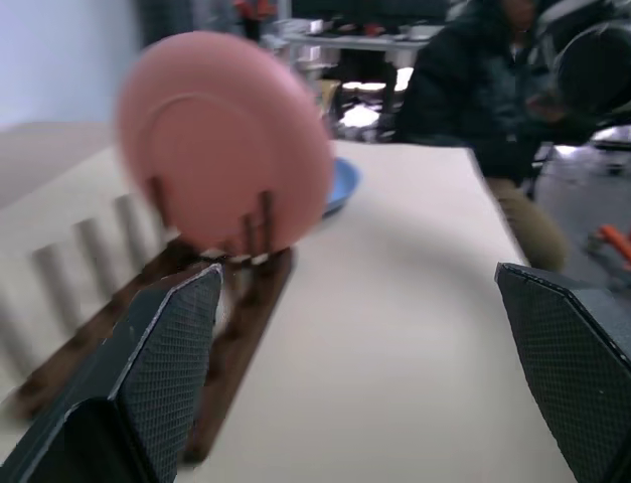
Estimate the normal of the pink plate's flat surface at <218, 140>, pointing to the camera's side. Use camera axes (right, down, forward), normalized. [-0.25, 0.53, -0.81]
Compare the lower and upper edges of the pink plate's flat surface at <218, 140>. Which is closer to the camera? the upper edge
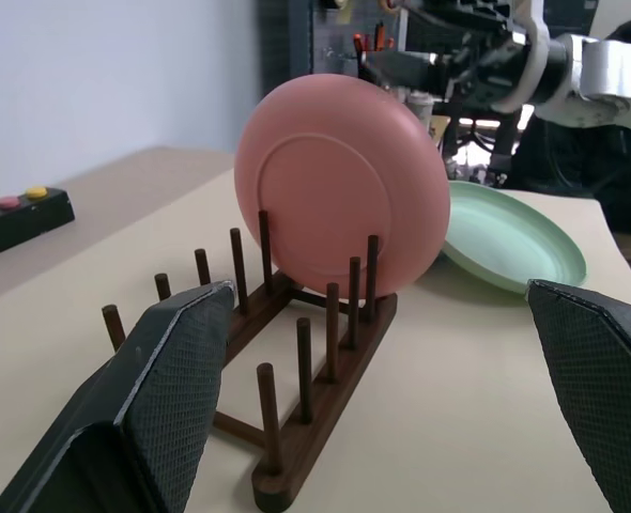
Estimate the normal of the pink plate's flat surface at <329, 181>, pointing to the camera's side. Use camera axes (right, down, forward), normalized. [-0.47, 0.46, -0.75]
